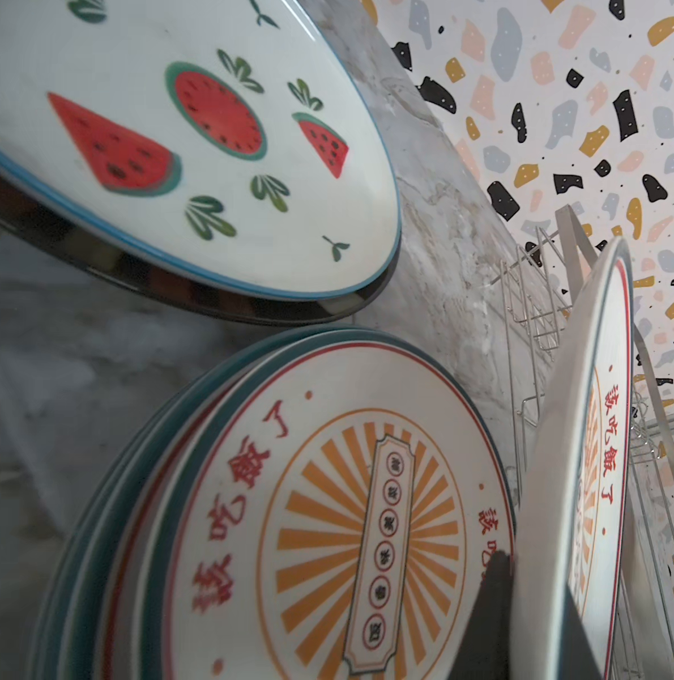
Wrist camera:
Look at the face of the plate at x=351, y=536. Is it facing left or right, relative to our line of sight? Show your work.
Normal (right, down, forward): [0.64, -0.34, -0.69]
Result: Right

